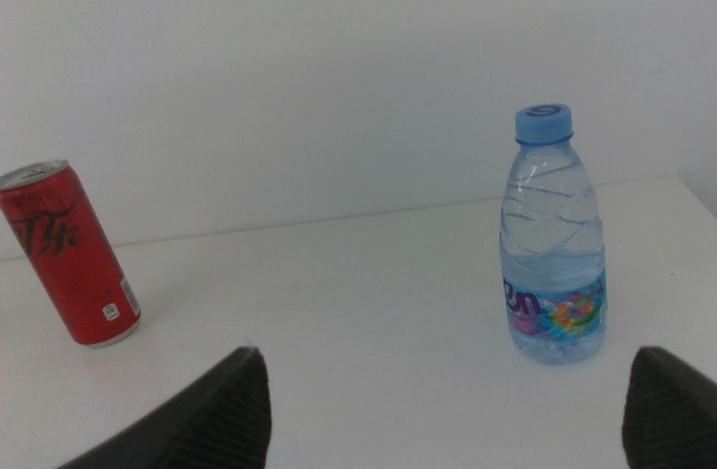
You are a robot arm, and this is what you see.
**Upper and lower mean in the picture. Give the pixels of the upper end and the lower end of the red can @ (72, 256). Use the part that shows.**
(28, 166) and (114, 341)

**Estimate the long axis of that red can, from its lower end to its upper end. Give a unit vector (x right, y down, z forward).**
[-0.24, -0.89, -0.38]

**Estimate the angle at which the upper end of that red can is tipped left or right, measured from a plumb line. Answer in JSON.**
{"direction": "left", "degrees": 1}

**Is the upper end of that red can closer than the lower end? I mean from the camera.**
Yes.

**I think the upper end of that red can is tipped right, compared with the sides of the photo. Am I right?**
No.

